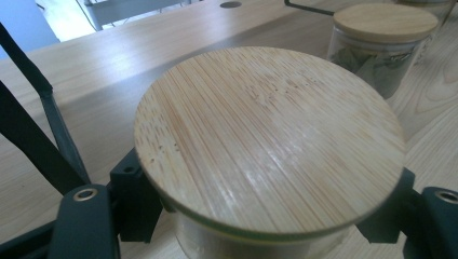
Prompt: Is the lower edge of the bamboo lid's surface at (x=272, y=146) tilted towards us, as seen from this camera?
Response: Yes.

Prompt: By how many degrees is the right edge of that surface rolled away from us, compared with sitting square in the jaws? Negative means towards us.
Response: -1

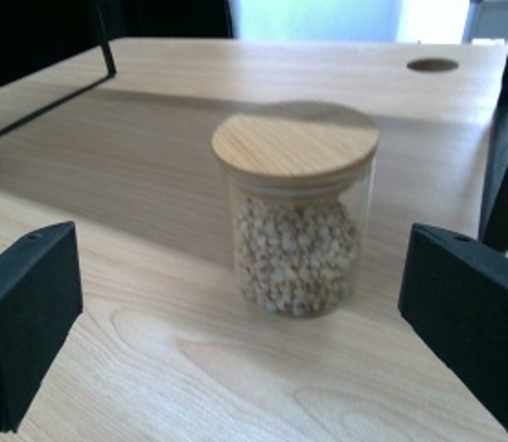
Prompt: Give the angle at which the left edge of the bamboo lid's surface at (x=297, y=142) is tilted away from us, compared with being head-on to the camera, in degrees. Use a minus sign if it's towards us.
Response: 2

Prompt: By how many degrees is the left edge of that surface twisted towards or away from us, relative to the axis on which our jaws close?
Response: Away from us by 8 degrees.

